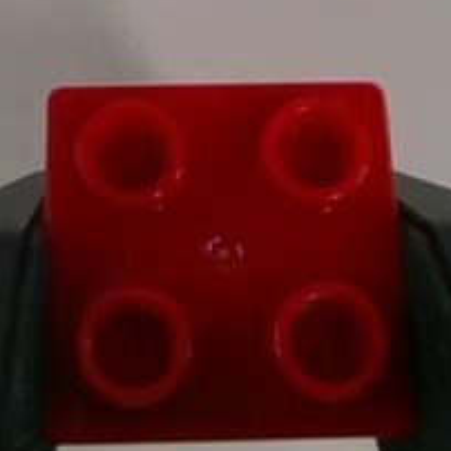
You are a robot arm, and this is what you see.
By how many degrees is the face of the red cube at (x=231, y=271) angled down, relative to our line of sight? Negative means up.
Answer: -3
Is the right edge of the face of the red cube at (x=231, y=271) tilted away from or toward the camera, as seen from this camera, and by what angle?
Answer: Away by 4 degrees
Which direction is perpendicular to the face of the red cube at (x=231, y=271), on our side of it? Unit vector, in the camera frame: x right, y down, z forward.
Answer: x=0.07, y=-0.11, z=-0.99
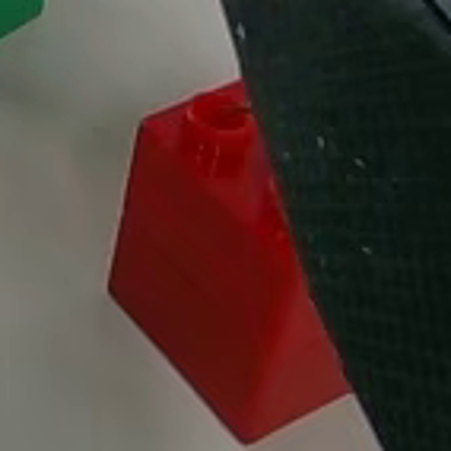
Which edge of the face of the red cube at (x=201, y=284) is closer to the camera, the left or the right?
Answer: Right
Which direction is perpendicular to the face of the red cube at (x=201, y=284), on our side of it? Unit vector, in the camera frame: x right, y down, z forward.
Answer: x=-0.74, y=0.35, z=-0.58
